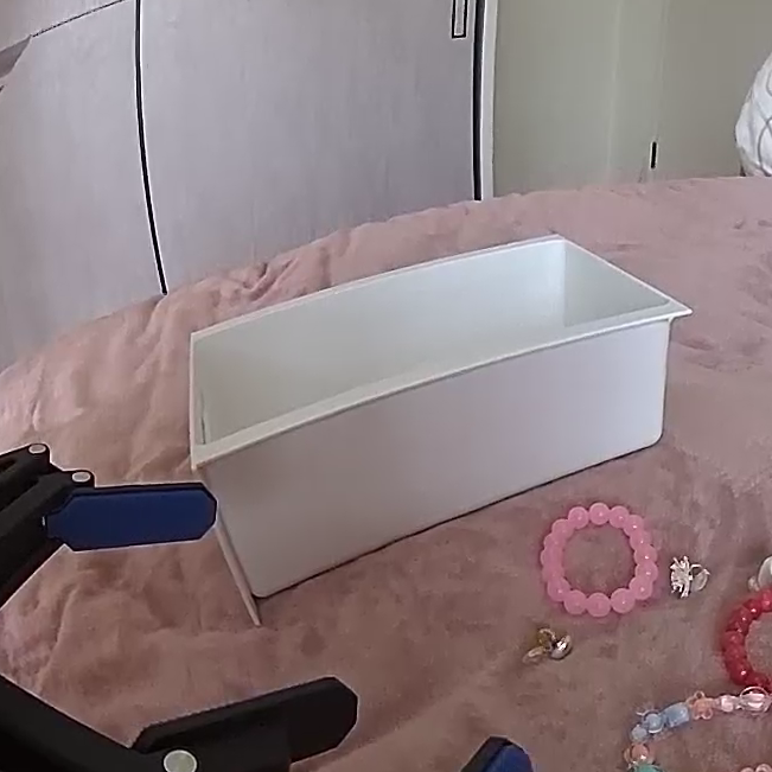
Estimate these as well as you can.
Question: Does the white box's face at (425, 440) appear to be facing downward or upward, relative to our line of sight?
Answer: downward

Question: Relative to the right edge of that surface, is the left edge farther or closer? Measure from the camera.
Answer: closer

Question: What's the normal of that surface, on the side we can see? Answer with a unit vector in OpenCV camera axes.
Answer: [0.28, 0.48, -0.83]

